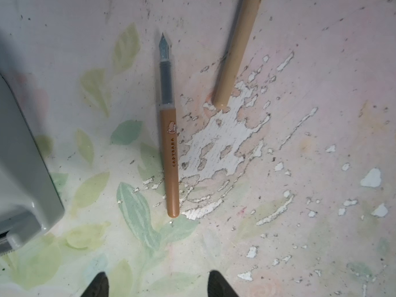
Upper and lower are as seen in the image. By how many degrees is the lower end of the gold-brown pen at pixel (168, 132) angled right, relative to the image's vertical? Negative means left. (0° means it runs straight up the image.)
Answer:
3
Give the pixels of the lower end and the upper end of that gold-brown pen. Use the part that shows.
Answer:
(173, 217) and (163, 34)
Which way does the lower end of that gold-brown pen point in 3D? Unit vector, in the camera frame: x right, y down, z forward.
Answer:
x=0.04, y=0.99, z=0.13
